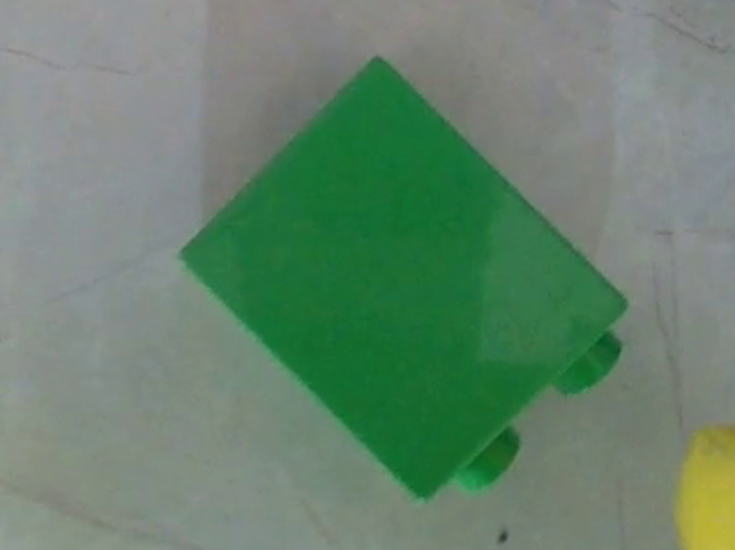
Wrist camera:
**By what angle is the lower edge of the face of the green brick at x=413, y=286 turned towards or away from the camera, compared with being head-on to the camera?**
away from the camera by 9 deg

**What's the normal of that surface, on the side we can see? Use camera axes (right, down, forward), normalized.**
[0.02, 0.14, -0.99]

